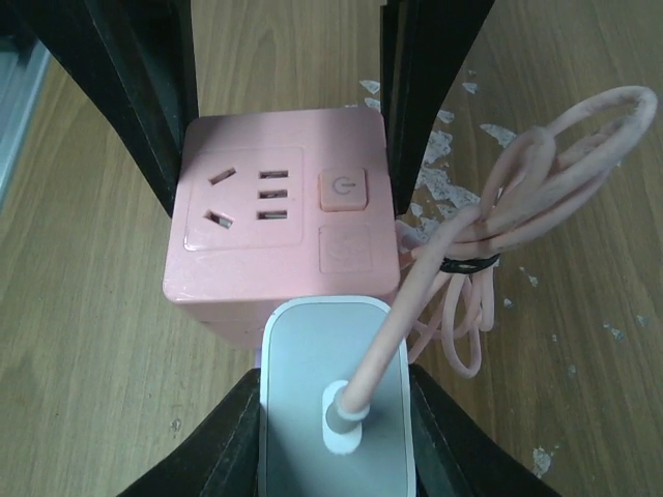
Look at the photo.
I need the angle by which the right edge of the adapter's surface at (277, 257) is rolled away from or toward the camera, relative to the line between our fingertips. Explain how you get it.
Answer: Normal (right, down, forward): x=-0.04, y=-0.40, z=-0.91
Line between the fingertips: x=1.00, y=-0.01, z=-0.01
Result: 2° toward
